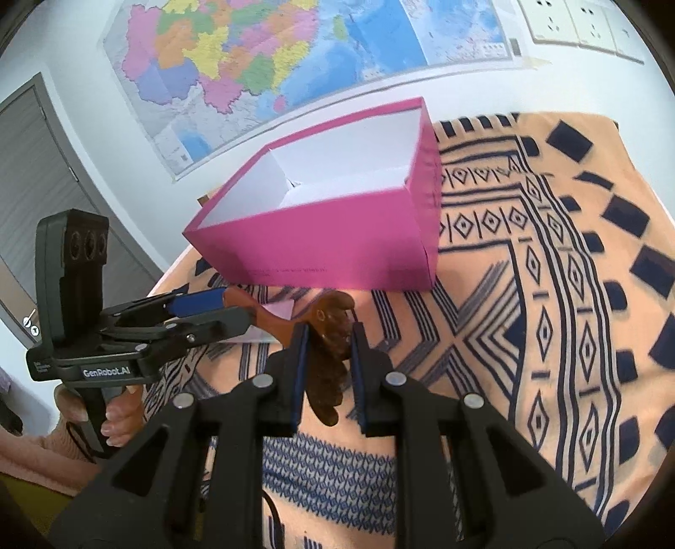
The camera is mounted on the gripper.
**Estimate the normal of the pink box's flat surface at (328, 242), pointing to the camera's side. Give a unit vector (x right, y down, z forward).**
x=-0.32, y=0.78, z=-0.54

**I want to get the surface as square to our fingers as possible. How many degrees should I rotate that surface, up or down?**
turn it 39 deg up

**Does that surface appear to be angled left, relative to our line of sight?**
yes

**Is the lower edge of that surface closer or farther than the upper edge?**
farther

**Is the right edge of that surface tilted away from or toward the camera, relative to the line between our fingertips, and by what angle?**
20 deg toward

